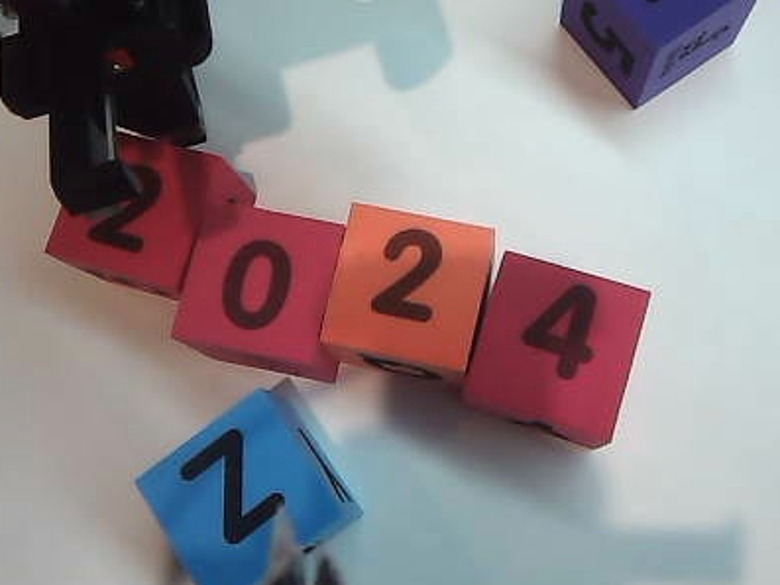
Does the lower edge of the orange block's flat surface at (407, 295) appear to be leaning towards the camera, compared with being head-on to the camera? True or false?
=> True.
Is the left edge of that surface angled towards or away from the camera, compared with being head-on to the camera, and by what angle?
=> 4° away.
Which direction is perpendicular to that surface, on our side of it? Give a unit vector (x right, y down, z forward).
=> [-0.09, -0.22, -0.97]
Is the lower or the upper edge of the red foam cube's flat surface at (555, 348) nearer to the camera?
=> Lower.
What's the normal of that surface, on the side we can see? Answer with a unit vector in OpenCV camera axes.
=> [-0.08, -0.22, -0.97]
